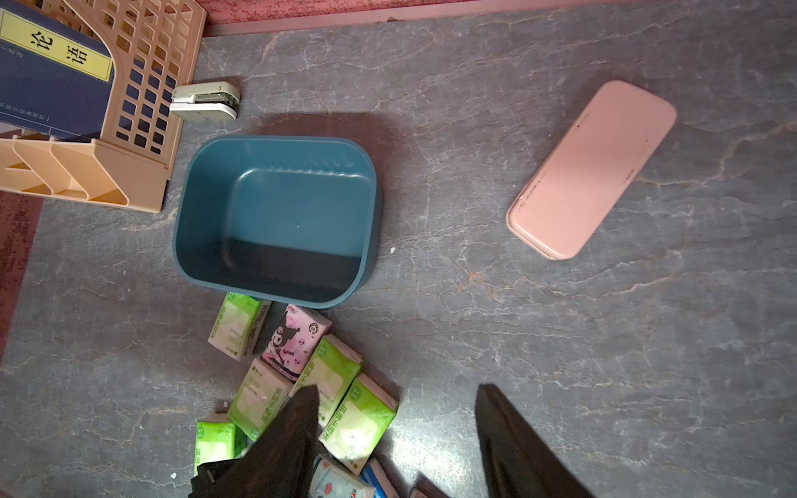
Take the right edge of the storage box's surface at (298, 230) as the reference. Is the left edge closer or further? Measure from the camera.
further
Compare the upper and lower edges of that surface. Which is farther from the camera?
upper
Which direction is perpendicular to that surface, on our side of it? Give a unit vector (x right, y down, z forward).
x=-0.22, y=-0.11, z=-0.97
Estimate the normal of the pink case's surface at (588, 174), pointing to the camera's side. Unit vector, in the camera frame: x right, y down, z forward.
x=-0.25, y=-0.10, z=-0.96
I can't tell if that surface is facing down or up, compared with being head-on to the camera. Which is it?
up
